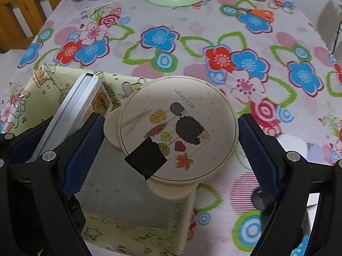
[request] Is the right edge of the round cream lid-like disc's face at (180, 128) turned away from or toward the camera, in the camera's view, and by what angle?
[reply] away by 2°
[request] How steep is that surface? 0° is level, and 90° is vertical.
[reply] 2°
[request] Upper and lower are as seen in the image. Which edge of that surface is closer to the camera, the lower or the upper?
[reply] lower
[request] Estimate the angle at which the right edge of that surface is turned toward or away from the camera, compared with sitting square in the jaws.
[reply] 0°
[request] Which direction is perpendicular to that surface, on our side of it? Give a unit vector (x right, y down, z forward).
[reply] x=-0.01, y=-0.41, z=-0.91
